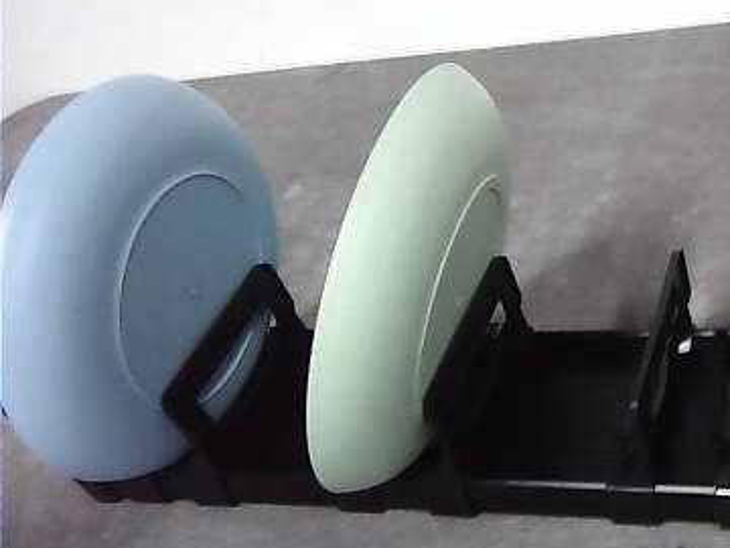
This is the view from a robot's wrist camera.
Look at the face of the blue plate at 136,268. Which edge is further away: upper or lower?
The lower edge
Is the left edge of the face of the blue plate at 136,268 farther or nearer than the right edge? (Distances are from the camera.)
Nearer
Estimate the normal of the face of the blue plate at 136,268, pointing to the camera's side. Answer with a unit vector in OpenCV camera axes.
(0.88, 0.19, -0.43)
